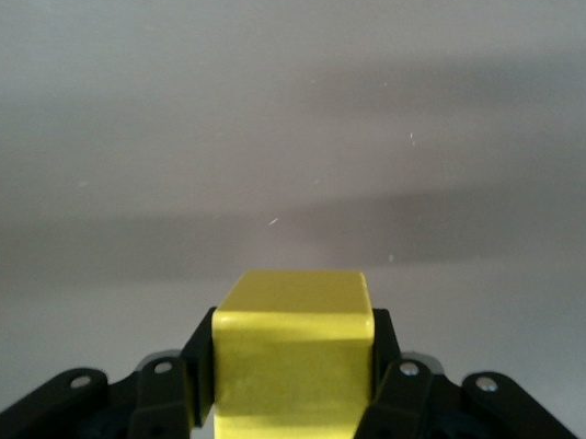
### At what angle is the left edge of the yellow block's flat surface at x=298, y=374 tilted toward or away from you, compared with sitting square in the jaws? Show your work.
Normal (right, down, forward): (-0.09, 0.21, -0.97)
Line between the fingertips: (1.00, -0.01, -0.08)
Result: away from me by 1°

